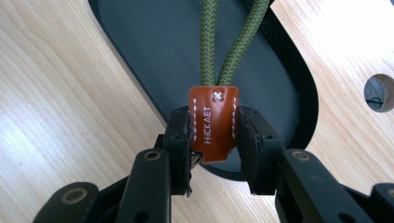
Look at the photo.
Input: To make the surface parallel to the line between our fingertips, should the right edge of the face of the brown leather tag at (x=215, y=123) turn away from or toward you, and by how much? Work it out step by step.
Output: Normal (right, down, forward): x=0.07, y=0.11, z=-0.99
Line between the fingertips: x=1.00, y=0.01, z=0.01
Result: turn it 4 degrees toward me
